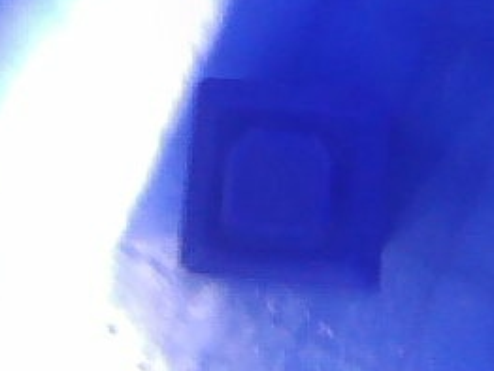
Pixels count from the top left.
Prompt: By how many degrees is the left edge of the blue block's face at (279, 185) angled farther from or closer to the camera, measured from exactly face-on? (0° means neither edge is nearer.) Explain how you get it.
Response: Normal (right, down, forward): [0.01, -0.03, -1.00]
Result: Closer to the camera by 3°.

